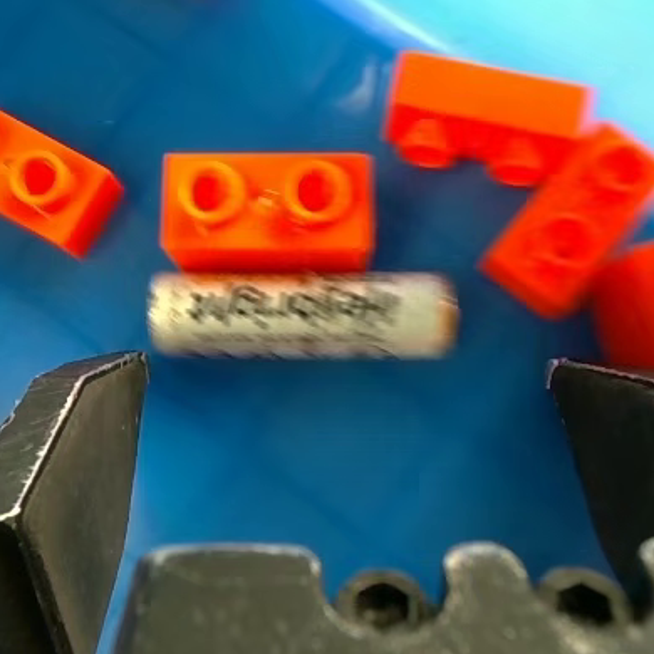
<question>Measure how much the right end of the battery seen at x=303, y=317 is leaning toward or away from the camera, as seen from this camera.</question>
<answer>Away by 1°</answer>
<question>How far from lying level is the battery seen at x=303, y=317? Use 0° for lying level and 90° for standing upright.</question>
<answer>3°</answer>
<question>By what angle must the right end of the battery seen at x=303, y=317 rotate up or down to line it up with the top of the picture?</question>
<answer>Turn it up by 1°</answer>
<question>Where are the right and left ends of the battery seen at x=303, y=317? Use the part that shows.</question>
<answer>x=458, y=319 and x=148, y=316</answer>
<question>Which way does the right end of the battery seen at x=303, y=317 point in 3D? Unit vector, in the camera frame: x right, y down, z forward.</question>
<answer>x=1.00, y=0.01, z=0.05</answer>
